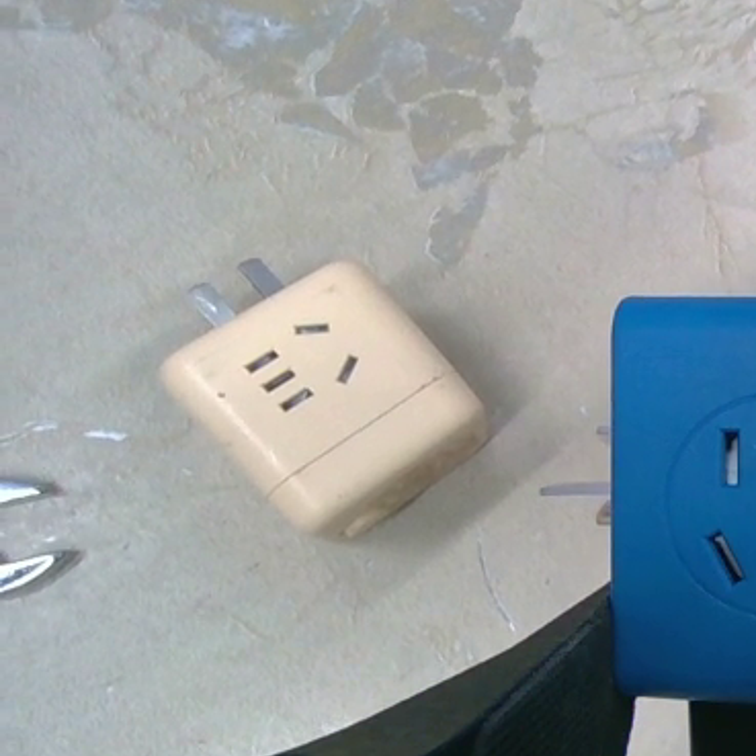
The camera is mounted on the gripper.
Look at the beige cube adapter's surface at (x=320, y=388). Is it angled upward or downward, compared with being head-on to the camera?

Upward.

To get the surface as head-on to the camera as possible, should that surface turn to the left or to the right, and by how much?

Turn it to the right by 9°.

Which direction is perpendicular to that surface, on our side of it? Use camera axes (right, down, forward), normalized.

(-0.11, -0.22, -0.97)

